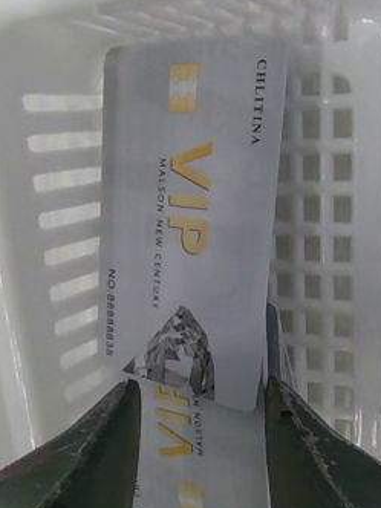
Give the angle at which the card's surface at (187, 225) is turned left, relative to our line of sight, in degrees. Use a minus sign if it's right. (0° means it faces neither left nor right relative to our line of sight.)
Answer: 31
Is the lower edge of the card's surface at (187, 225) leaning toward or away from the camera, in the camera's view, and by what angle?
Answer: Away by 8°.
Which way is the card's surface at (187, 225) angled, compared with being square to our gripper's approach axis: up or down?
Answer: Up.
